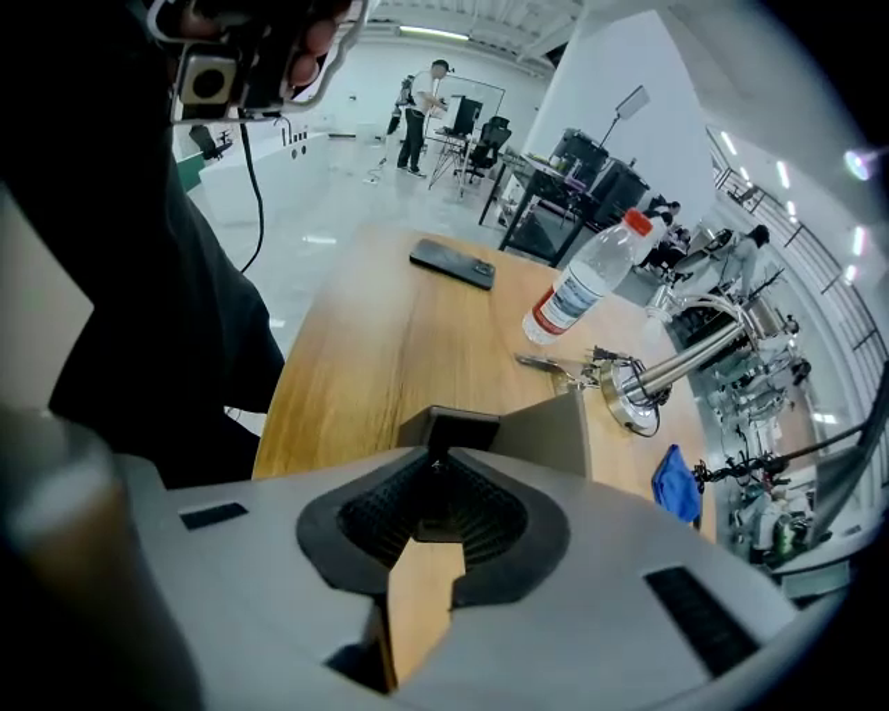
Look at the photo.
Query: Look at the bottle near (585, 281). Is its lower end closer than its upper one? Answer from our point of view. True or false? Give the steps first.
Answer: Ends: lower (530, 339); upper (641, 213)
Axis, upper to lower (right, down, forward): [-0.33, 0.55, 0.77]
Result: False.
